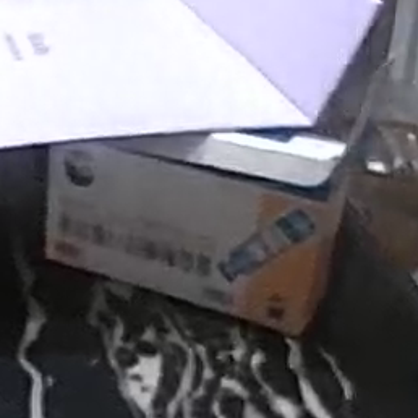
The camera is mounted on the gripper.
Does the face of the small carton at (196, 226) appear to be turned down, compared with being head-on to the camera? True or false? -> True
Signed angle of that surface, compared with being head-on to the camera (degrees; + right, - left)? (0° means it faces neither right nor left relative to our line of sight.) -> -21
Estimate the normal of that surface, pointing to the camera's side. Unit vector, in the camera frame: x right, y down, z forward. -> (-0.32, 0.35, -0.88)
